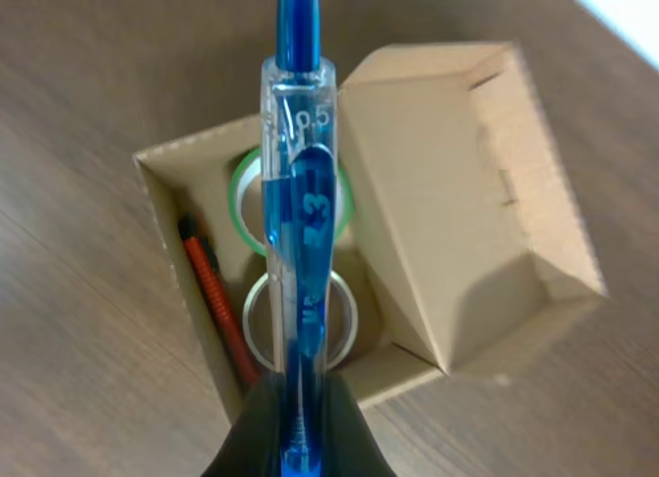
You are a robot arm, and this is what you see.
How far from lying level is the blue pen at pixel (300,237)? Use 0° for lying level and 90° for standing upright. 15 degrees
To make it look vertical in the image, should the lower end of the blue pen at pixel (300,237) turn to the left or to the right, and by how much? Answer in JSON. {"turn": "left", "degrees": 1}
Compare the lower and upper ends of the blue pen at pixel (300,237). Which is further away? lower
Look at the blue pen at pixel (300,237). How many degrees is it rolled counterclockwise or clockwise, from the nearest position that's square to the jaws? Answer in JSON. {"direction": "CCW", "degrees": 1}
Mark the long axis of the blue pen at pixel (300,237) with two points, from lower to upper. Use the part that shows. (303,475) and (297,0)
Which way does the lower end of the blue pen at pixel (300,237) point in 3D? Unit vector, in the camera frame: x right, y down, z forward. [0.00, 0.98, 0.19]
